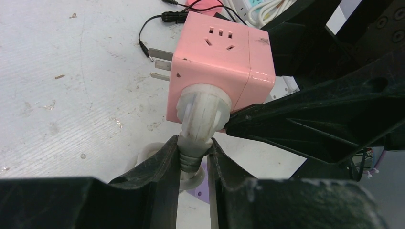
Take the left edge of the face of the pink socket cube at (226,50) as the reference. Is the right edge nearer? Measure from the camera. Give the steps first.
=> Normal (right, down, forward): [0.16, -0.58, -0.80]
Result: No
